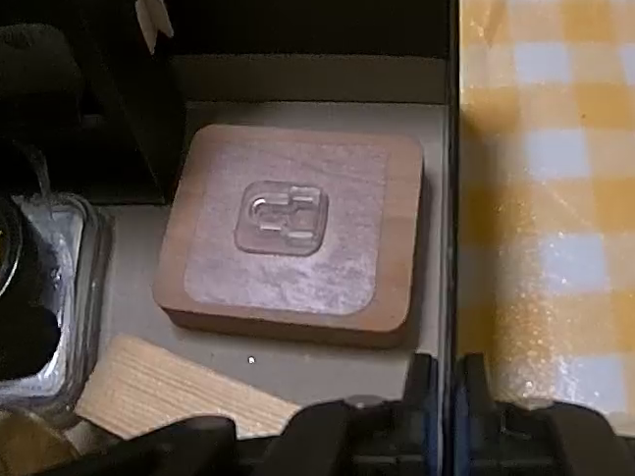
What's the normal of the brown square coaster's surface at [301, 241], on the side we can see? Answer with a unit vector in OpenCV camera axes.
[-0.14, -0.40, -0.90]
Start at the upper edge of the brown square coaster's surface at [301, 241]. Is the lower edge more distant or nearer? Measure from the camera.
nearer
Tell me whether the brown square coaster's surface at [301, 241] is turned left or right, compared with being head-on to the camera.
left
